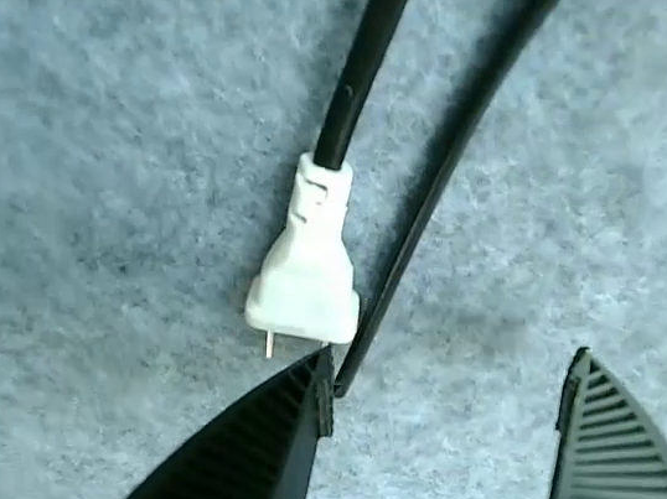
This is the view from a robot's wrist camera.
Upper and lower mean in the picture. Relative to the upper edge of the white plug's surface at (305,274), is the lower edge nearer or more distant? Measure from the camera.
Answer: more distant
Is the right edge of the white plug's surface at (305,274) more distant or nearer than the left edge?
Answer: nearer
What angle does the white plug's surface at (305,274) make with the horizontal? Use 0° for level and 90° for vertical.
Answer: 2 degrees
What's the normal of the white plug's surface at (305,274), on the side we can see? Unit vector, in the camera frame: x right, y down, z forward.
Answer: (-0.10, 0.59, -0.80)
